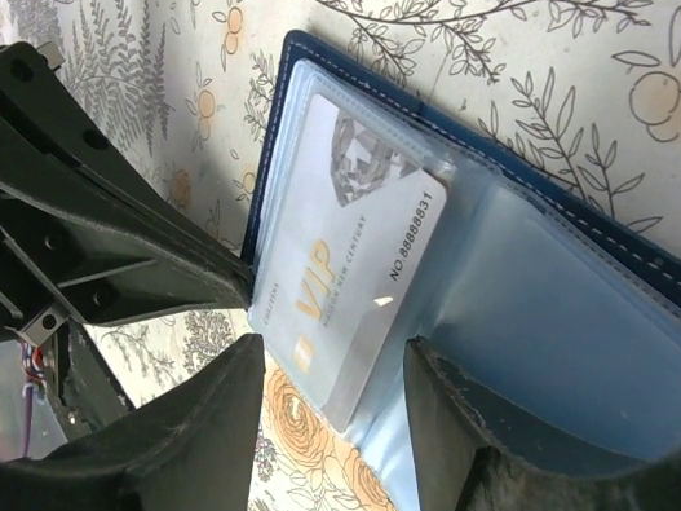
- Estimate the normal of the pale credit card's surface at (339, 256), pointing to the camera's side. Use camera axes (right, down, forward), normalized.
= [-0.78, 0.12, -0.61]
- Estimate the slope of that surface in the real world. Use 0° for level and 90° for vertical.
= 3°
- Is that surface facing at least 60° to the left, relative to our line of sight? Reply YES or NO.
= NO
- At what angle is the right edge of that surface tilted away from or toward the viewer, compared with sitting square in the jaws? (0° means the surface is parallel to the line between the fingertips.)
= 51° toward
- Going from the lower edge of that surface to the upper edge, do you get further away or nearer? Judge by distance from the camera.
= nearer
